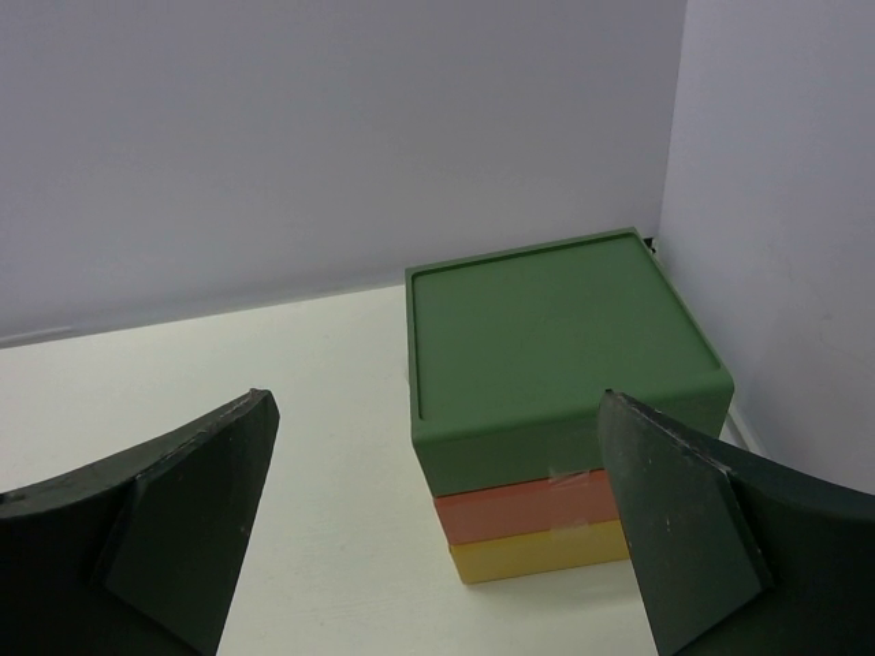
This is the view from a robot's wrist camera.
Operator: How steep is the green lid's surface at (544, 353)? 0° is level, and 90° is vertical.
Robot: 1°.
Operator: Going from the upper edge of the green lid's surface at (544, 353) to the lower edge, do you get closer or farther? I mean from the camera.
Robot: Closer.
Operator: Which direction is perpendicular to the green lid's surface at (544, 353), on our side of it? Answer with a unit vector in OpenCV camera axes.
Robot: (-0.18, -0.73, -0.66)
